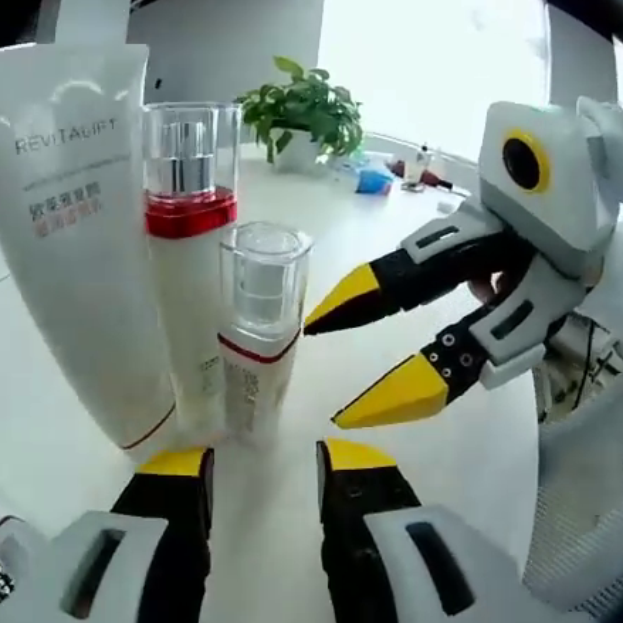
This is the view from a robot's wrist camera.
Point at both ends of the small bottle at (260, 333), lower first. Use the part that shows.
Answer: (252, 443) and (268, 222)
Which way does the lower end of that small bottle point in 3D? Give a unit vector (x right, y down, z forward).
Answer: (-0.15, 0.85, 0.50)
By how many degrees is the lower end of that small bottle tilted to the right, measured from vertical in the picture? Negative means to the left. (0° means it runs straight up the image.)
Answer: -4
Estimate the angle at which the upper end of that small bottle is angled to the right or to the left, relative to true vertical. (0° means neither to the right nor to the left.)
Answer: 1 deg left
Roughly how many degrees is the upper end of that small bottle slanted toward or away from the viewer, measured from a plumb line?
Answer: 7 deg away
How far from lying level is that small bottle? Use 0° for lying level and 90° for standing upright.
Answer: 83 deg
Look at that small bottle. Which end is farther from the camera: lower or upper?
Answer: Lower
